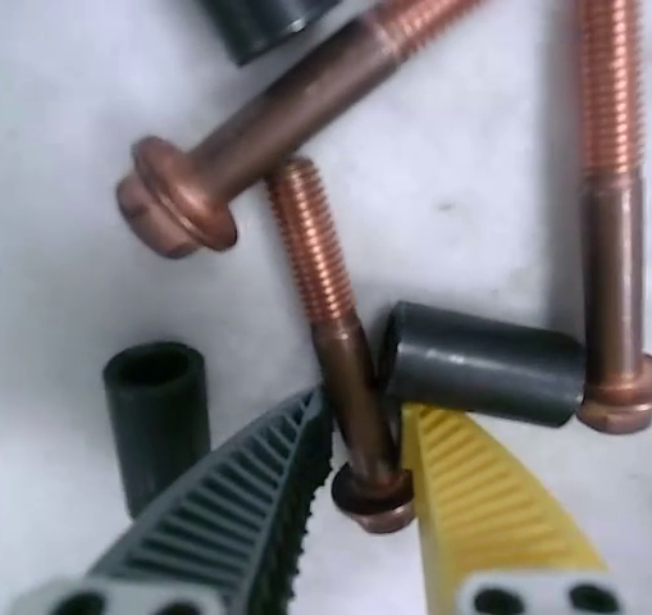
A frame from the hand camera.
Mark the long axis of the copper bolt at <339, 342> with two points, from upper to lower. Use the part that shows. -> <290, 159> and <390, 532>
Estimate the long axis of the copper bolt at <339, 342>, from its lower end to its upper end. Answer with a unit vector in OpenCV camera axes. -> (-0.24, -0.89, -0.38)
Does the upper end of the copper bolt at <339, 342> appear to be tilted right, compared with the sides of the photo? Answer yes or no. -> no
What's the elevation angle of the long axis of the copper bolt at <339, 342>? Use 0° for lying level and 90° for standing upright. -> 4°
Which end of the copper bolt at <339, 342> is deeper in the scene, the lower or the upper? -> the lower end
